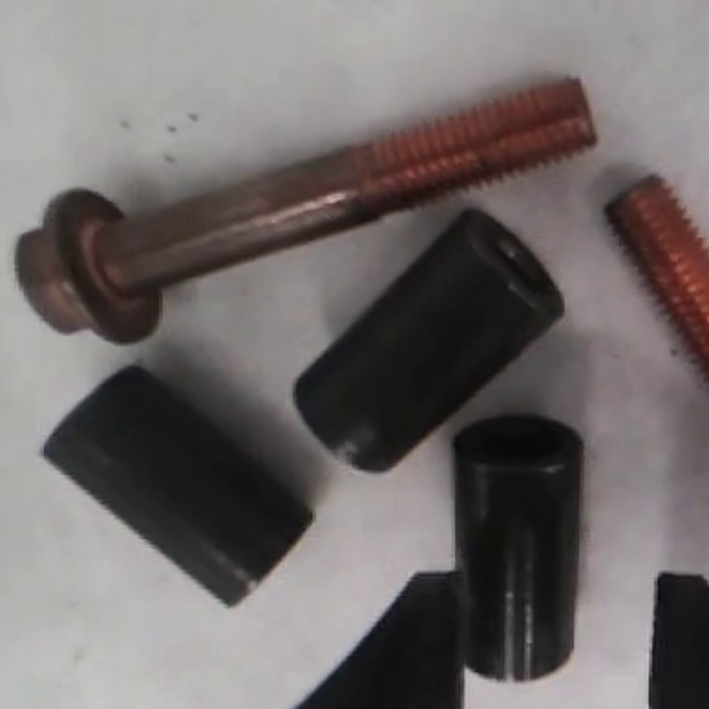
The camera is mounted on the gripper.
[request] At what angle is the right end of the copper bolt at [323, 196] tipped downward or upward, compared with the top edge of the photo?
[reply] Up by 18°.
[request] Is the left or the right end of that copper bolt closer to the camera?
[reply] Right.
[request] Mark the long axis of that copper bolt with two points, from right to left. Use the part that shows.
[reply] [589, 110] and [24, 291]
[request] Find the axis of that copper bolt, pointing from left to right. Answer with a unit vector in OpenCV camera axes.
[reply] (0.90, -0.28, -0.33)
